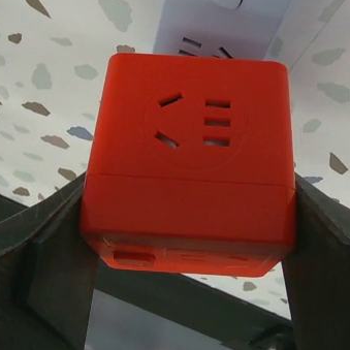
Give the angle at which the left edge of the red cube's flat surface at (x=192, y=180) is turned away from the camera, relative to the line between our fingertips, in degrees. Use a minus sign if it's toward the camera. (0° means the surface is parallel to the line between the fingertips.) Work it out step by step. Normal (right, down, forward): (-0.01, -0.31, -0.95)
Line between the fingertips: (1.00, 0.00, -0.05)
Result: -2
